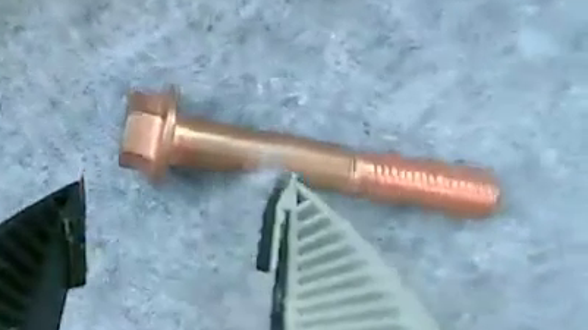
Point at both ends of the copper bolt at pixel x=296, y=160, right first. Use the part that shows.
x=501, y=198 and x=122, y=128
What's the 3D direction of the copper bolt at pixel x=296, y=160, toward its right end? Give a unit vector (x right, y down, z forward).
[0.96, 0.17, 0.22]
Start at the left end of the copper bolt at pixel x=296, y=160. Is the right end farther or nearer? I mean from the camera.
Farther
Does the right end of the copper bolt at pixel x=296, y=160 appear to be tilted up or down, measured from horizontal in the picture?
Down
